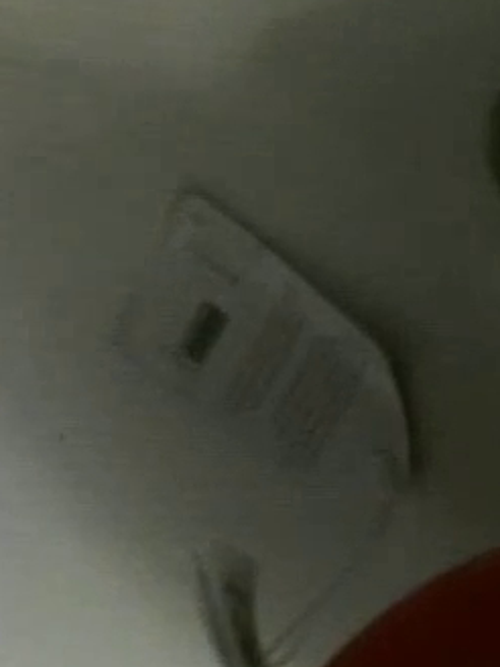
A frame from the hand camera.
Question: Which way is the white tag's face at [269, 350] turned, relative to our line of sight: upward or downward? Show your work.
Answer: Normal (right, down, forward): x=-0.65, y=0.21, z=-0.73
Result: Downward

